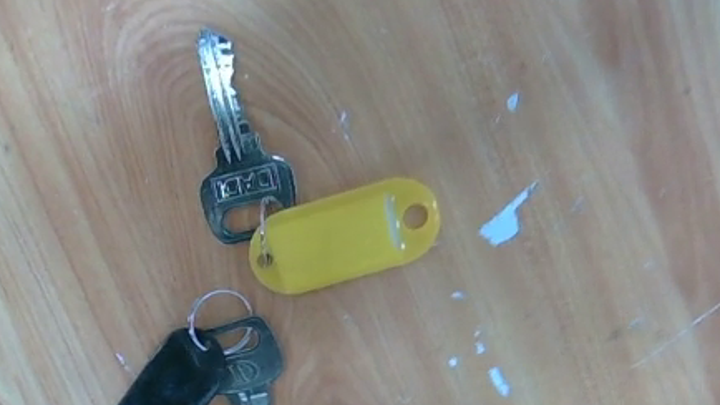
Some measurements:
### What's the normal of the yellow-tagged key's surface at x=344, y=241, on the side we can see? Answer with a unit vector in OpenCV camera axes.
x=0.15, y=0.04, z=-0.99

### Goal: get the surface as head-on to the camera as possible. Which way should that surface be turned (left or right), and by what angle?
turn it 7° left

